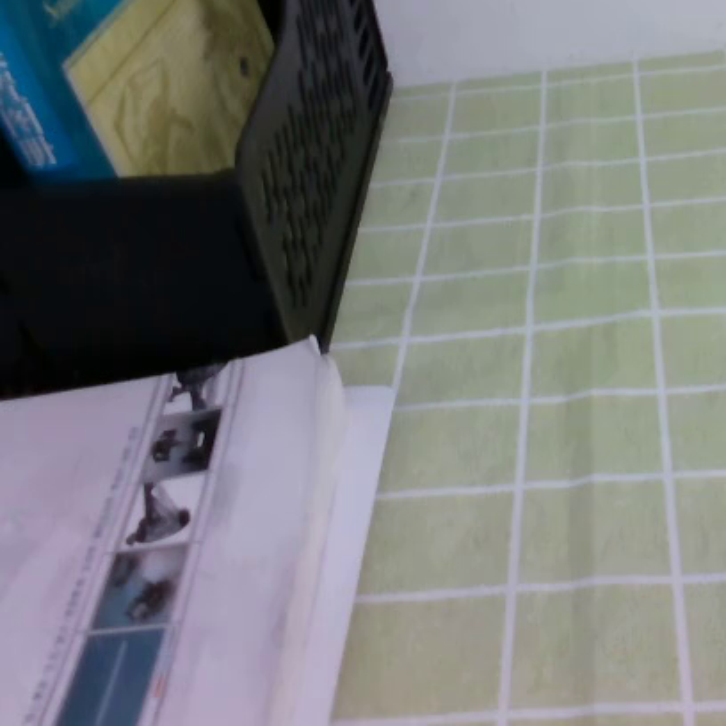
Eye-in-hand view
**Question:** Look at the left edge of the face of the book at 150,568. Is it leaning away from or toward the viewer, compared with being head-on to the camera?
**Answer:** away

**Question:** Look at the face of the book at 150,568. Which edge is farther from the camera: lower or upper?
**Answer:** the upper edge

